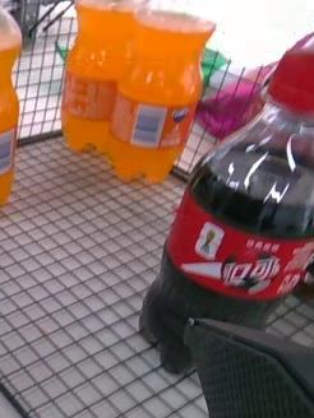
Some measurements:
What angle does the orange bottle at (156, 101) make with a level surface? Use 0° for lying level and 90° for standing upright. 86 deg.
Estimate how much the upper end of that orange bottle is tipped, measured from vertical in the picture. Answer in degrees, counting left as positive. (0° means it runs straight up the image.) -14
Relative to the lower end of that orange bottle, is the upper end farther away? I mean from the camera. No.
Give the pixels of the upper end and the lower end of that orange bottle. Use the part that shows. (179, 11) and (136, 180)
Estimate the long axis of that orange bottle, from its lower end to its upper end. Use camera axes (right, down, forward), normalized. [0.22, -0.86, -0.45]
